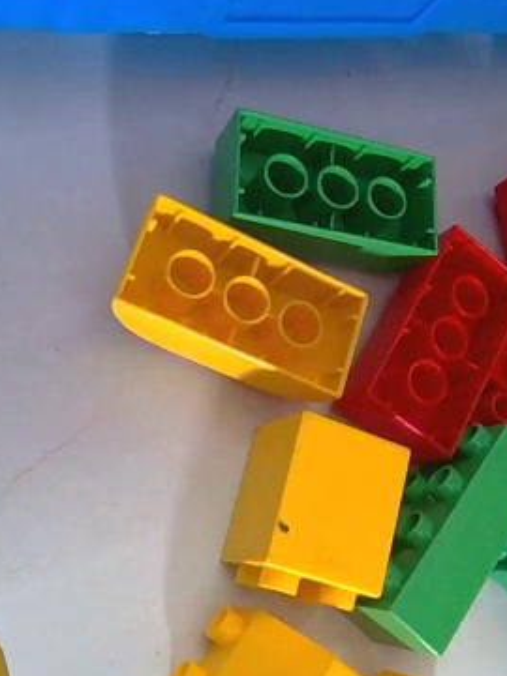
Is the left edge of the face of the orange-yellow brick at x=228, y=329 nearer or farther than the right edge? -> nearer
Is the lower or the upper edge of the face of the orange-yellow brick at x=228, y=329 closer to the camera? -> lower
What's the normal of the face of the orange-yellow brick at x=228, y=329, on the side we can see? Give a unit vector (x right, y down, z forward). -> (0.39, -0.32, -0.86)
